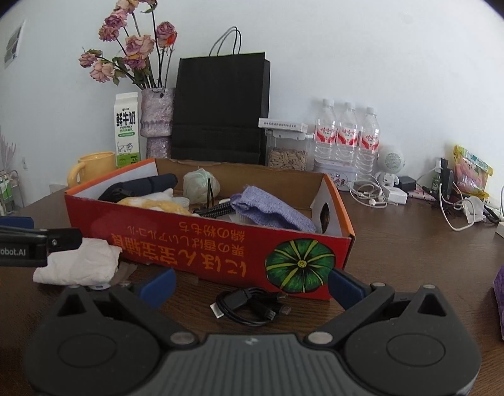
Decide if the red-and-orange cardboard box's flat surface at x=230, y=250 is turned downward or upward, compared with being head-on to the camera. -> down
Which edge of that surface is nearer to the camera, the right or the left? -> right
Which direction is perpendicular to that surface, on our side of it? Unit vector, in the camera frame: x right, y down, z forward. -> (-0.20, 0.36, -0.91)
